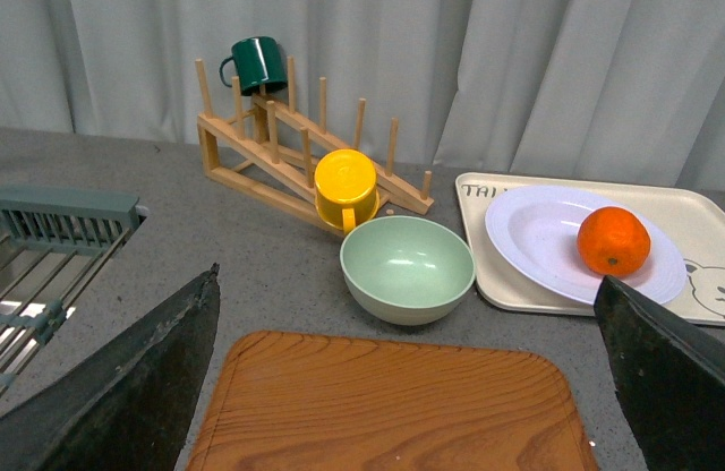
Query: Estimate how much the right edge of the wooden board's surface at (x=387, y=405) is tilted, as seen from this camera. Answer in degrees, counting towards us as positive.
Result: -7
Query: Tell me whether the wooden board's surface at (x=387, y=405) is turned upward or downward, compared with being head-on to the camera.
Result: up
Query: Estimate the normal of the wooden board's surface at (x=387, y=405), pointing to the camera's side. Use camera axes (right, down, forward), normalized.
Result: [0.07, -0.79, -0.61]
